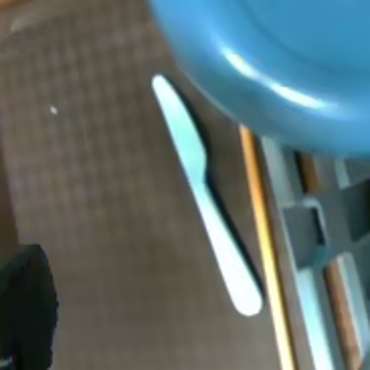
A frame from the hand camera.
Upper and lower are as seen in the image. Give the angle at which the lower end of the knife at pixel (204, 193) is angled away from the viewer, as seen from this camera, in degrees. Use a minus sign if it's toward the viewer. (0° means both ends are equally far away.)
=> -4
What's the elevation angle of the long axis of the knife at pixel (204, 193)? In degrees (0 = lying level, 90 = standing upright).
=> 0°
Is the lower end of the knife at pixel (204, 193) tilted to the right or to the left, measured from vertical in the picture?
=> to the right
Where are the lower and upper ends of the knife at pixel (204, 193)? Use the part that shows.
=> (251, 316) and (160, 73)
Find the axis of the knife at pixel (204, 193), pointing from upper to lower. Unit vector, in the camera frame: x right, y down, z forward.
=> [0.36, 0.93, -0.09]
